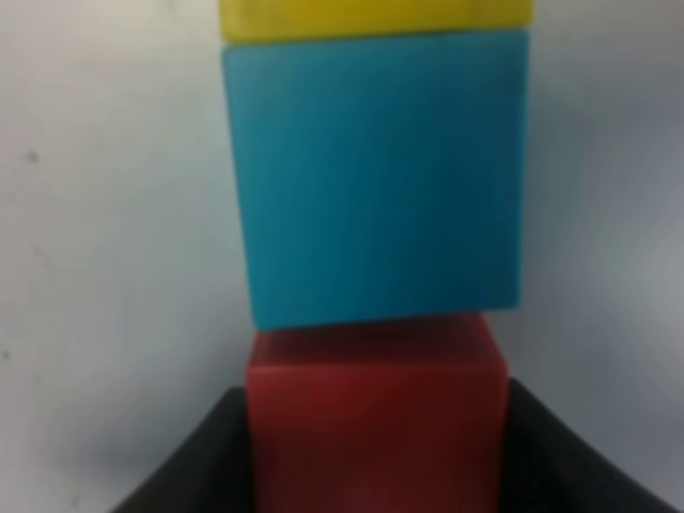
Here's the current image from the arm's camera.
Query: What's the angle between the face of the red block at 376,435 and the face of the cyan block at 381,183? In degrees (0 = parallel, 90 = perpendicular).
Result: 4 degrees
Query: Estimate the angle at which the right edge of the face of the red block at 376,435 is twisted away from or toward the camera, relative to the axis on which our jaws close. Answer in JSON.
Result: {"direction": "none", "degrees": 0}
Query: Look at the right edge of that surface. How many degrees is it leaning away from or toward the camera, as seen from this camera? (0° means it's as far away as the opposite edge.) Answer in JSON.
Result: {"direction": "away", "degrees": 4}
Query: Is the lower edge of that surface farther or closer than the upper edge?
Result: farther
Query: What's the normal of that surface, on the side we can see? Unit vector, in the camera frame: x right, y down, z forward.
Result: (0.01, 0.25, -0.97)
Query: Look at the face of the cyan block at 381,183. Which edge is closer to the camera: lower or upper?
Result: upper
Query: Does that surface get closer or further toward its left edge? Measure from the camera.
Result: closer
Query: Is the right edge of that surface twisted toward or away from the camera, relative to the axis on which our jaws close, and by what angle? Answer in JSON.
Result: {"direction": "away", "degrees": 5}
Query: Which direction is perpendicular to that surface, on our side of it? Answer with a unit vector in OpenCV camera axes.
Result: (0.09, 0.25, -0.96)
